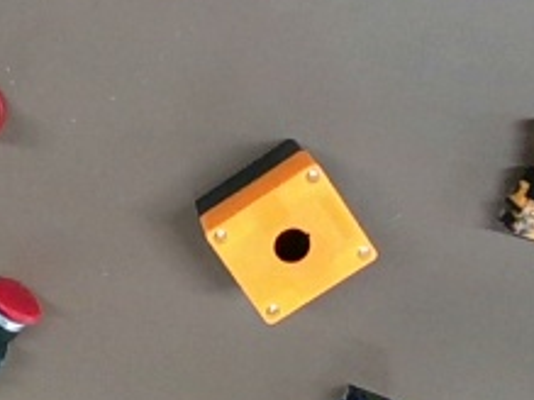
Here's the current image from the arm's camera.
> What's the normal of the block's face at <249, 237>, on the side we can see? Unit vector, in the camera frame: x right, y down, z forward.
[0.18, 0.30, -0.94]
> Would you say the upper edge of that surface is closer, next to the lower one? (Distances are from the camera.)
yep
